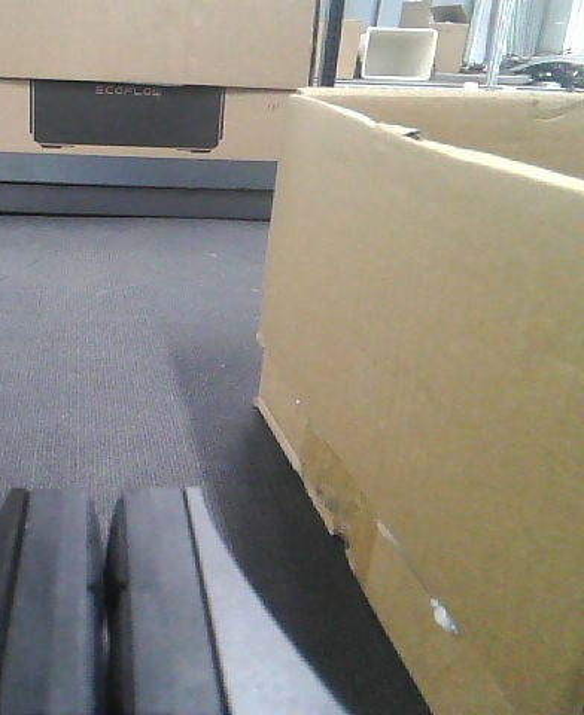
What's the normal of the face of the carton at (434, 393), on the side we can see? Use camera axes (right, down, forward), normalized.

(-0.95, 0.05, -0.30)

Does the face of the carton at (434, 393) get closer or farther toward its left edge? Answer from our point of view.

Farther

